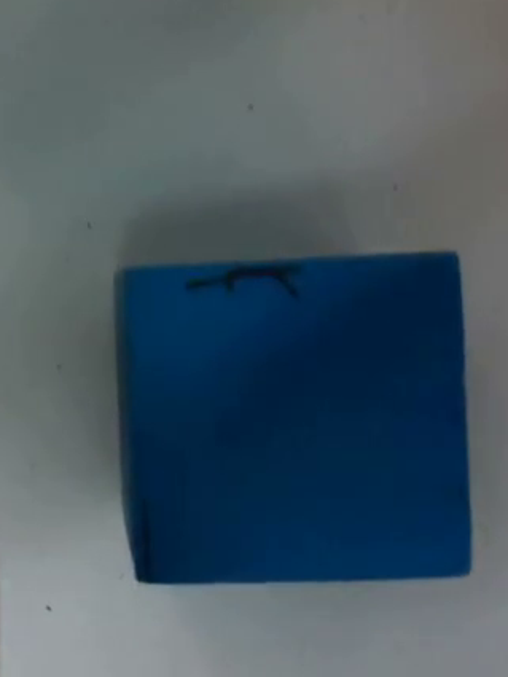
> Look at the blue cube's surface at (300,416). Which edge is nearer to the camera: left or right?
The left edge.
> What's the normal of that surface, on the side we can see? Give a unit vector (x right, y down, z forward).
[0.16, 0.01, -0.99]
